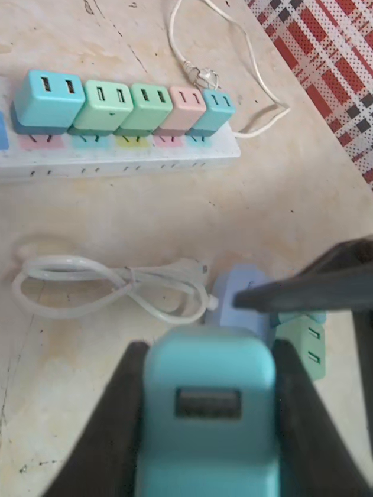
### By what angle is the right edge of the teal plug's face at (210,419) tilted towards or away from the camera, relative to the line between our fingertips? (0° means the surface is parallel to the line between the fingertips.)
0 degrees

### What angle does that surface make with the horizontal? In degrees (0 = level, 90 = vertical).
43 degrees

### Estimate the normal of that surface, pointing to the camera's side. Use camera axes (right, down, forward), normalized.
x=-0.04, y=-0.01, z=-1.00

